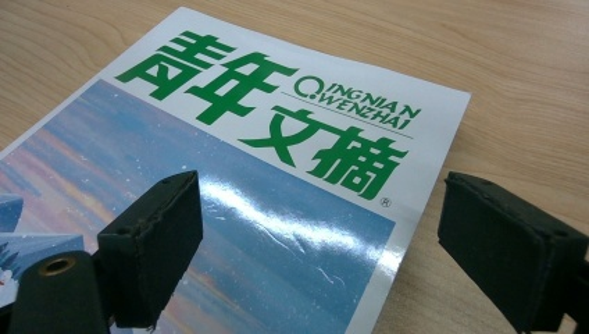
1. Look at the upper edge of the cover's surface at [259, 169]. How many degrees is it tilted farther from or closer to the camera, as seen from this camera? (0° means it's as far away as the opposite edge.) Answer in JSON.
{"direction": "farther", "degrees": 30}
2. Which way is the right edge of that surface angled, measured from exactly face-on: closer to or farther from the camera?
closer
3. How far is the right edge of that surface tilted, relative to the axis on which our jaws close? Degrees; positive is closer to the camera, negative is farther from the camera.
6
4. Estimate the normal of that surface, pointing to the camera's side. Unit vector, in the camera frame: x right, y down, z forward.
(-0.09, -0.50, -0.86)
